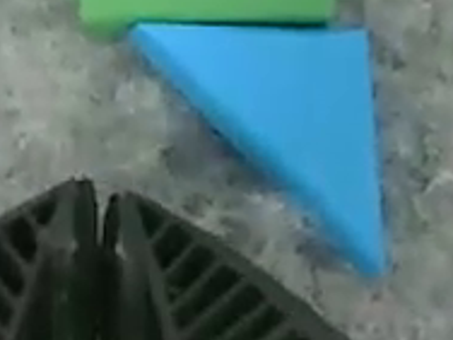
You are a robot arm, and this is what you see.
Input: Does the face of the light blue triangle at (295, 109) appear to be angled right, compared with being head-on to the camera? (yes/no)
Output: yes
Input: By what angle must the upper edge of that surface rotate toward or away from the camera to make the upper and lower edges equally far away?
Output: turn it 6 degrees toward the camera
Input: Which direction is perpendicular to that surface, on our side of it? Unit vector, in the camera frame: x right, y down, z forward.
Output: x=0.29, y=-0.04, z=-0.96
